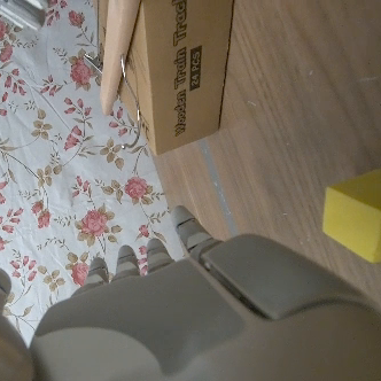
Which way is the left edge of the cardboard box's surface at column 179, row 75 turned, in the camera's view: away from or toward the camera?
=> toward the camera
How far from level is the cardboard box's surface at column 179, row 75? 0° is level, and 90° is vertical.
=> 90 deg
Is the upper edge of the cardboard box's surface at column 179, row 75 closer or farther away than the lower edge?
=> closer
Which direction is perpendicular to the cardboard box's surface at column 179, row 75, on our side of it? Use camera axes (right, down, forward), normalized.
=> (0.45, 0.66, -0.61)
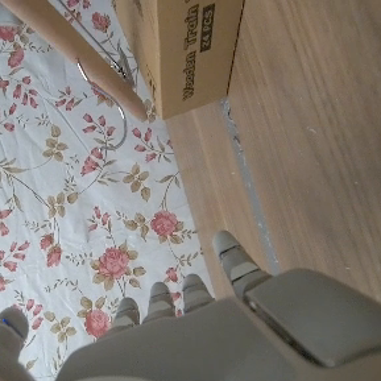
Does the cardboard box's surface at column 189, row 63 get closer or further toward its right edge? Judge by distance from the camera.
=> further
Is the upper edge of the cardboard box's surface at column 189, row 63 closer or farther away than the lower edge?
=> closer
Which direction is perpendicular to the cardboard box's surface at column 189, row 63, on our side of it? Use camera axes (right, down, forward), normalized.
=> (0.40, 0.81, -0.44)
